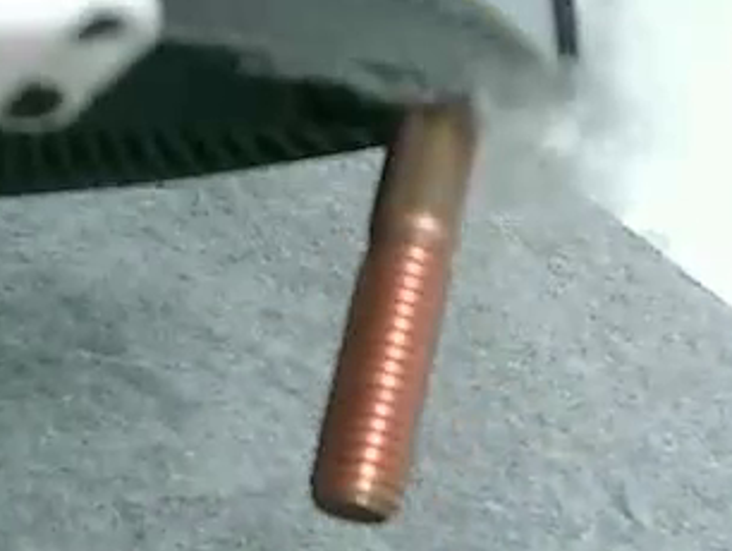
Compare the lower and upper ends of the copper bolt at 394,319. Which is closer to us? Lower
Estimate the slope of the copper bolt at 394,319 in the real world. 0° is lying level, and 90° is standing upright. 40°
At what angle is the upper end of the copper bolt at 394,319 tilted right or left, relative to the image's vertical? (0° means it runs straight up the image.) 12° right
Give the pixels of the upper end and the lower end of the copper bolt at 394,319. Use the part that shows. 441,100 and 352,520
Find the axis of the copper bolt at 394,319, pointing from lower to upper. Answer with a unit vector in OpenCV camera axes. (0.21, -0.93, 0.31)
